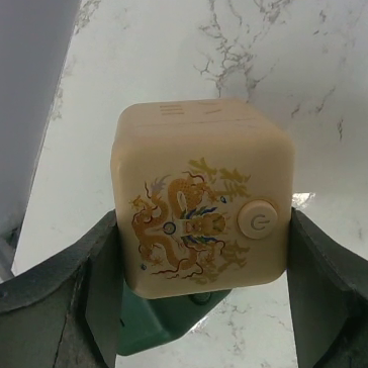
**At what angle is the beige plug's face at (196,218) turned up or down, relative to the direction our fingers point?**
31 degrees up

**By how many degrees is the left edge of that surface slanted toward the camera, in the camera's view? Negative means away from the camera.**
4

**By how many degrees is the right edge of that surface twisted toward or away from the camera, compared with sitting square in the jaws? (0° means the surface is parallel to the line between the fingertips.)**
6 degrees away

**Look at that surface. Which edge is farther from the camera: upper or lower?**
lower

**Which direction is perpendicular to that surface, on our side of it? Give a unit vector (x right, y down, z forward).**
x=0.03, y=0.36, z=-0.93

